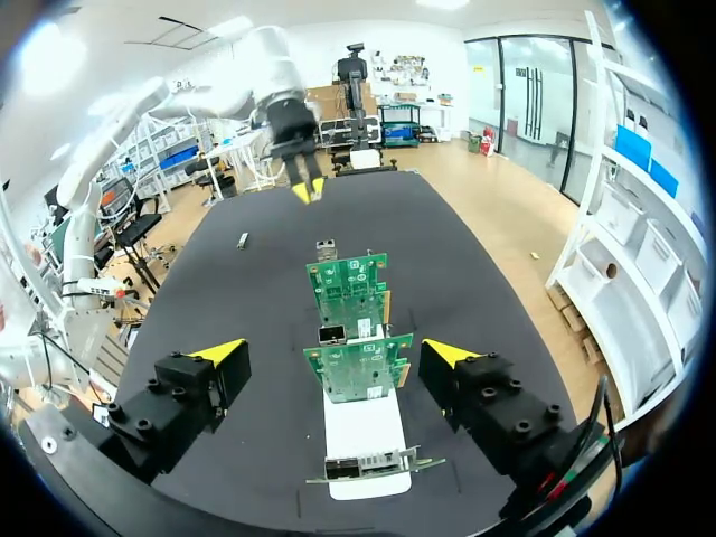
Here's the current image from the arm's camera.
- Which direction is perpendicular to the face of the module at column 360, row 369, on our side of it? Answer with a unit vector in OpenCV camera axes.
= [0.12, 0.67, -0.73]
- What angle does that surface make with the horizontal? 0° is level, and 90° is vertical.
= 90°.
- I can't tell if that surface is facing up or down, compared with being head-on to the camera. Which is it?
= Down.
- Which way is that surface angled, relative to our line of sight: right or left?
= Right.
